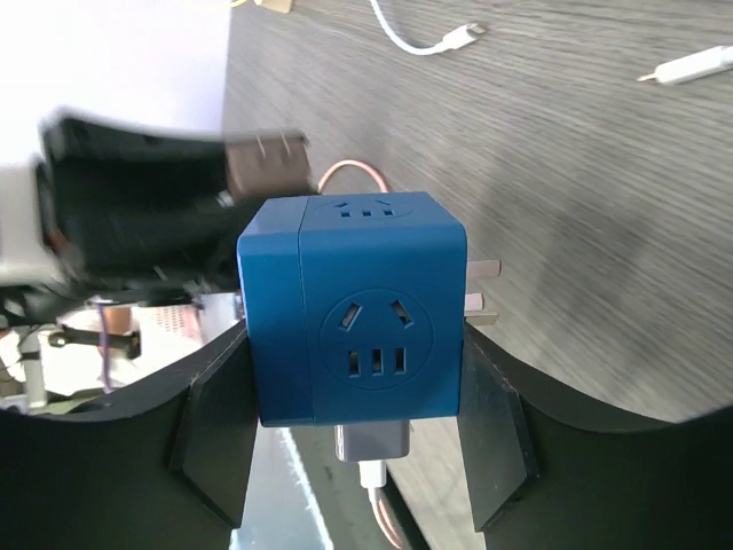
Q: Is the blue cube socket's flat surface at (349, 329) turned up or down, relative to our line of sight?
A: Down
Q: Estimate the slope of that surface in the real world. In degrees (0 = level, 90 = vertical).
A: 65 degrees
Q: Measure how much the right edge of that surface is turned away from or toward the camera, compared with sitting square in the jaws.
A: 4 degrees away from the camera
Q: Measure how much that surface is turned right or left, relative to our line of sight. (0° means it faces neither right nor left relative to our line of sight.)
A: 2 degrees right
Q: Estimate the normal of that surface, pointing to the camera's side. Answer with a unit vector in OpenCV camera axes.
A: (0.06, 0.30, -0.95)
